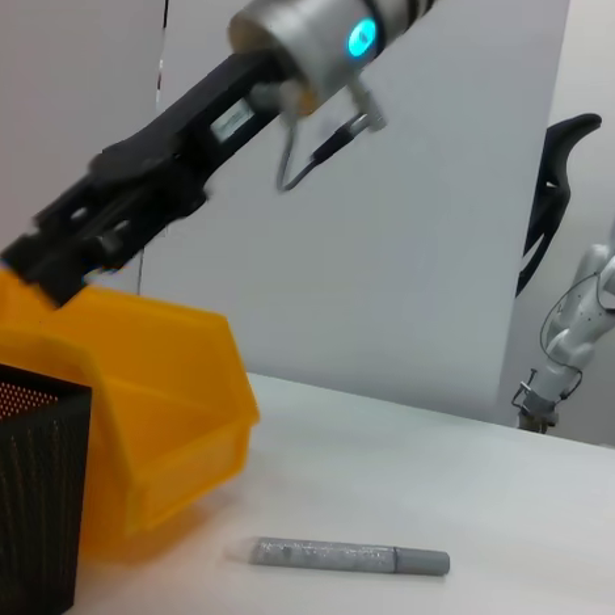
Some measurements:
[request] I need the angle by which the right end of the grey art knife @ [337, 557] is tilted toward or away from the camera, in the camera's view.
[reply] 12 deg away from the camera
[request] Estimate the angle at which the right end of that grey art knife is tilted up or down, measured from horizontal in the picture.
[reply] 4 deg down
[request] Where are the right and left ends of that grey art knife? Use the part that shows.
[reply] [450, 565] and [228, 549]
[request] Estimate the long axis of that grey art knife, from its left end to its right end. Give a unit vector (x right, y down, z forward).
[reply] (0.98, 0.10, 0.15)
